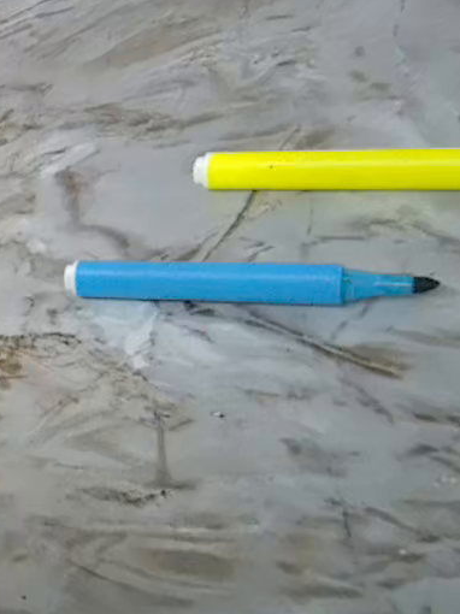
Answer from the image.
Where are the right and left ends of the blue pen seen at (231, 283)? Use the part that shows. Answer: (437, 288) and (65, 278)
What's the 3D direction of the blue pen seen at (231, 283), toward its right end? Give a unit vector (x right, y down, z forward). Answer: x=0.99, y=0.05, z=-0.16
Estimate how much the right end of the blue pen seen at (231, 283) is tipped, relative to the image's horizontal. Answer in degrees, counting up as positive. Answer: -2
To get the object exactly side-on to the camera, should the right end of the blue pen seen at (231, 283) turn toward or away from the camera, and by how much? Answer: Turn it 9 degrees away from the camera
